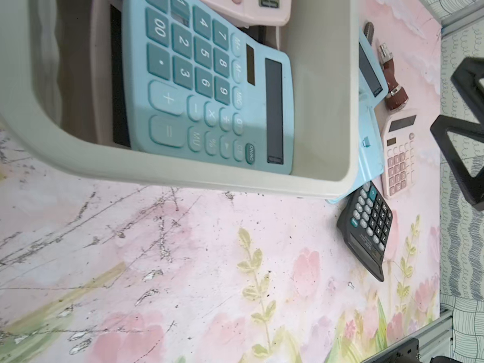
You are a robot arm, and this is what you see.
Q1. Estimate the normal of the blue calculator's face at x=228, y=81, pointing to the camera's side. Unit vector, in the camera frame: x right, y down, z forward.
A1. [0.53, -0.12, -0.84]

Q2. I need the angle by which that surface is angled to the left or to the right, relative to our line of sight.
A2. right by 34 degrees

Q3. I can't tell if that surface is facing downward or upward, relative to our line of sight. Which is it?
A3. up

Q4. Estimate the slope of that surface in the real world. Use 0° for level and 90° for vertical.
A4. 5 degrees

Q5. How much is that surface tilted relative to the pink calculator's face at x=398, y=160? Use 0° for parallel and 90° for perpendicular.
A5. 9 degrees

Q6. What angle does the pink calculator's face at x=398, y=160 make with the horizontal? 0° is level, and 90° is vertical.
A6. 9 degrees

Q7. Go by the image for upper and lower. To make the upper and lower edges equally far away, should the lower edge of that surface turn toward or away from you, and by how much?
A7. turn it toward me by 1 degree

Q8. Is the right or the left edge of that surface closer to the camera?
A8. left

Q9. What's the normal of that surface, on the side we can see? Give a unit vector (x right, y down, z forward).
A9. [0.48, 0.02, -0.88]

